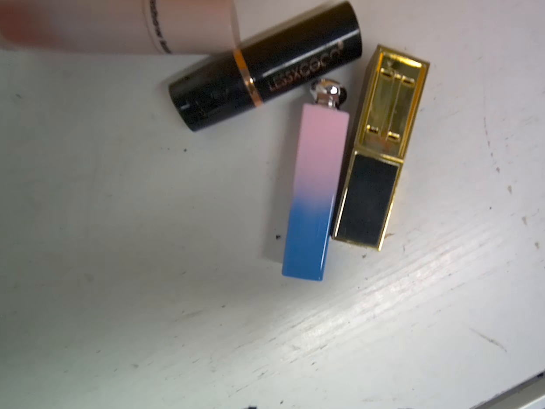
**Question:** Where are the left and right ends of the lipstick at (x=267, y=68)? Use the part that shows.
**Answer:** (x=176, y=109) and (x=359, y=26)

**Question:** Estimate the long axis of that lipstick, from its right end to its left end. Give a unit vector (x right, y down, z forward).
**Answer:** x=-0.90, y=0.41, z=0.12

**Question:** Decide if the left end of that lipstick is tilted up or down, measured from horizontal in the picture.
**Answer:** down

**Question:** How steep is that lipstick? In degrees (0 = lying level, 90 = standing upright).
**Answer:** 1°

